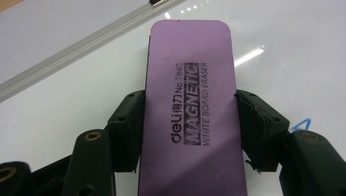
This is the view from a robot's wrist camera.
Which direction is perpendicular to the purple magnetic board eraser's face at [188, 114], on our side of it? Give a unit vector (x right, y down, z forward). (-0.02, -0.32, -0.95)
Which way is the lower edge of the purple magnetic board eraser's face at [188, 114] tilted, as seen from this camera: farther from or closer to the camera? Closer
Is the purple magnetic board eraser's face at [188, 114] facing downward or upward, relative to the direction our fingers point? Up
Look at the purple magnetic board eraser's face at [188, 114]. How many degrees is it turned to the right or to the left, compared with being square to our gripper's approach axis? 1° left
